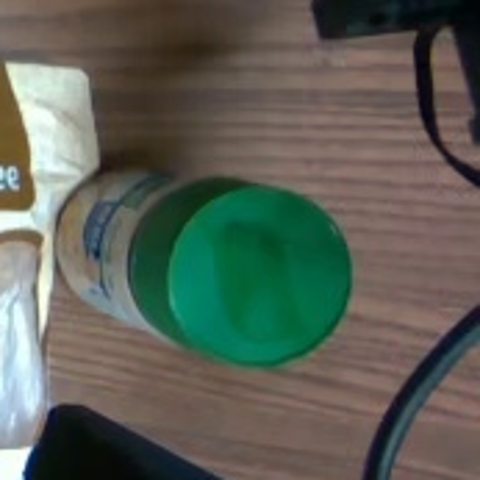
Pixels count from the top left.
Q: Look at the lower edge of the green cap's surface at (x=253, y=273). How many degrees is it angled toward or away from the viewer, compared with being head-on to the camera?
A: away by 11°
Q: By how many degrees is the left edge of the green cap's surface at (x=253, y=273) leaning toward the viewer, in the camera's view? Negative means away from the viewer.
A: 35
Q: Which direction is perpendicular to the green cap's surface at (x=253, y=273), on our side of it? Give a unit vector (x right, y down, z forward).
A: x=0.57, y=0.13, z=-0.81
